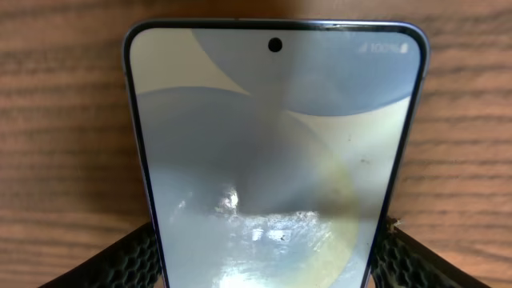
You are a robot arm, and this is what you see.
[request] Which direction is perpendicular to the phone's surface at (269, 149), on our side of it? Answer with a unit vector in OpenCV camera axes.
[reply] [0.01, 0.43, -0.90]
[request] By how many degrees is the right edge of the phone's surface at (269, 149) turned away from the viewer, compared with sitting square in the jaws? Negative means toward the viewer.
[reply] 1
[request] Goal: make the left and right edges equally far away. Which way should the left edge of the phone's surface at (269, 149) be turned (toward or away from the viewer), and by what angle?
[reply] Turn it away from the viewer by 3 deg
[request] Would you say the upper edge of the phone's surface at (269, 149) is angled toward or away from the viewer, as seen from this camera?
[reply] Toward the viewer
